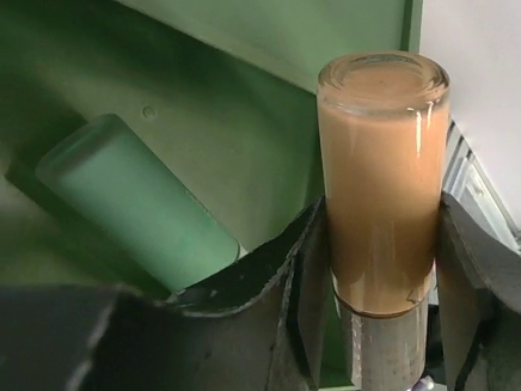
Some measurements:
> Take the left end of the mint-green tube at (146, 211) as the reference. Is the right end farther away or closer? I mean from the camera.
farther away
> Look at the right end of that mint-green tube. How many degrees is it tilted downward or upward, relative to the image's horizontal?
down by 40°
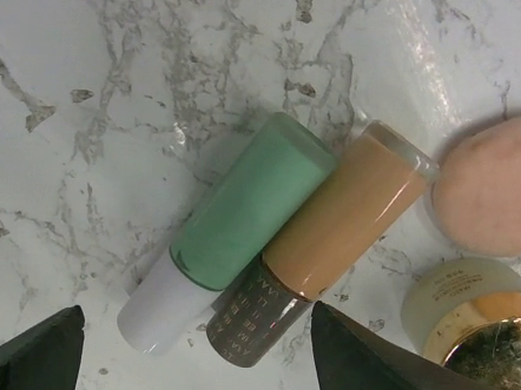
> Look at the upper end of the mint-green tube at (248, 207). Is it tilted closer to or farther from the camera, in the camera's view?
closer
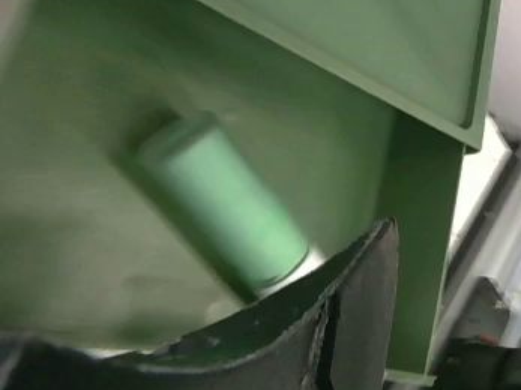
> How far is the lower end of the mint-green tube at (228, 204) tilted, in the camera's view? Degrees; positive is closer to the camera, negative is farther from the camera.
-19
